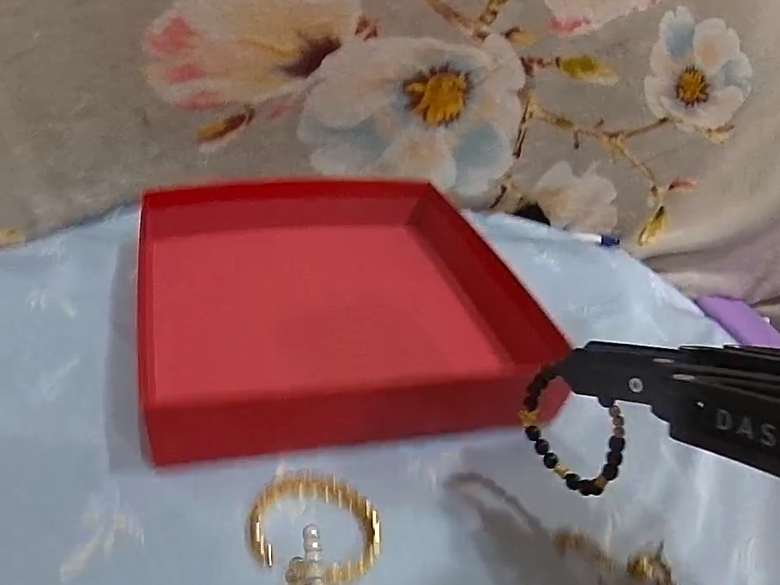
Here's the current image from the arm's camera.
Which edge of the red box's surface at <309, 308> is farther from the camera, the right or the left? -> Right
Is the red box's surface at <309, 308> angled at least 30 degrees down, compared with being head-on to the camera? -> No
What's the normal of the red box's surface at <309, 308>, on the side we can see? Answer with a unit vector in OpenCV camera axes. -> (0.19, -0.81, -0.56)
